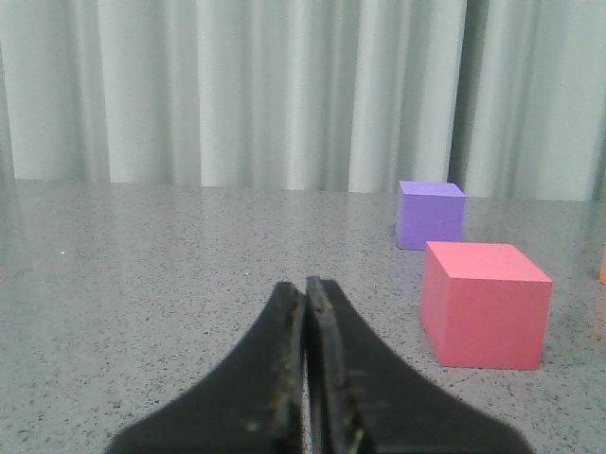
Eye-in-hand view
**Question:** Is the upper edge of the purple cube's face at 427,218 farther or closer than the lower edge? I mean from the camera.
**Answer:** Closer.

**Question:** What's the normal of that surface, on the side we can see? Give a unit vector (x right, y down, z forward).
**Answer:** x=-0.11, y=0.33, z=-0.94

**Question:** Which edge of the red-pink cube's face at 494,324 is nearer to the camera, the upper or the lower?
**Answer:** The upper edge.

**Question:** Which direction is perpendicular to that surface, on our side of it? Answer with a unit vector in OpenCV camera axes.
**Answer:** x=-0.06, y=0.32, z=-0.95

